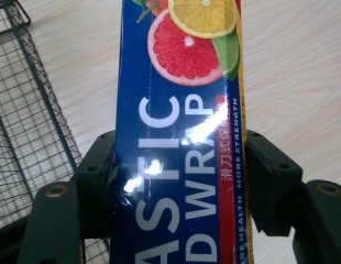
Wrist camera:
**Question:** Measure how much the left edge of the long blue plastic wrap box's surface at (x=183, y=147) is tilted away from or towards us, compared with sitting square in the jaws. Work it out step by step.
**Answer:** Normal (right, down, forward): (0.01, -0.21, -0.98)
Line between the fingertips: (1.00, 0.00, 0.06)
Result: away by 3 degrees

